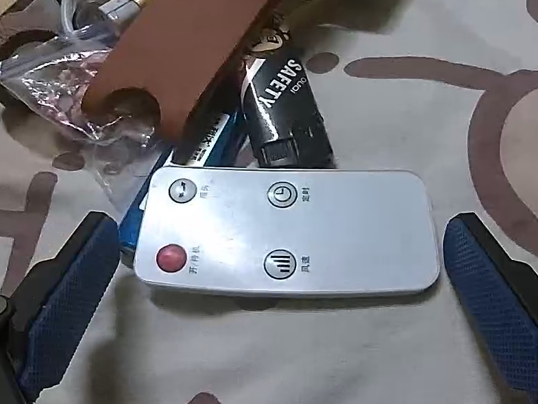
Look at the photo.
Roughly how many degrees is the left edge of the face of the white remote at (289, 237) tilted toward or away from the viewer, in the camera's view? Away from the viewer by 3°.
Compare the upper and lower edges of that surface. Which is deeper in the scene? The upper edge.
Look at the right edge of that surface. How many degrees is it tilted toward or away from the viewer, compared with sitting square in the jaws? Toward the viewer by 3°.
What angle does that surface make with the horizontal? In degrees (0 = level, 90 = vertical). 5°.
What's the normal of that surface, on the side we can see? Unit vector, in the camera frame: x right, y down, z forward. x=-0.09, y=-0.44, z=-0.89
